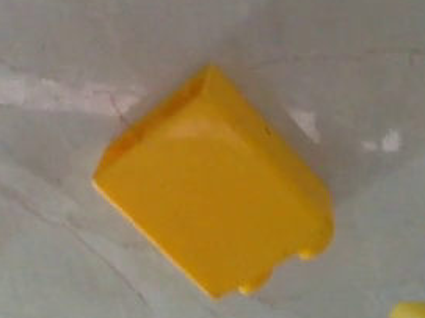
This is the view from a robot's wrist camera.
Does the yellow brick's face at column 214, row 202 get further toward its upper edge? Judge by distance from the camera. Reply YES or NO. NO
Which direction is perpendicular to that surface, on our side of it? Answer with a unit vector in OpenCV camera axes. [-0.07, 0.48, -0.87]
